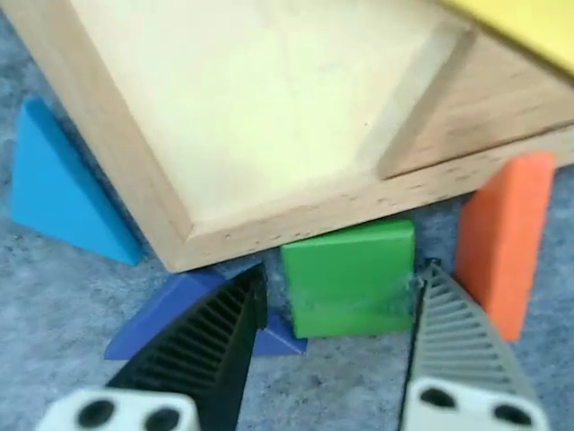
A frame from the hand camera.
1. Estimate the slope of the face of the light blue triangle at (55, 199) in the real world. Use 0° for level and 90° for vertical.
3°
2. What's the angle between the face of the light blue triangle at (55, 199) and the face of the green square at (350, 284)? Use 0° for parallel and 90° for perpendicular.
1°
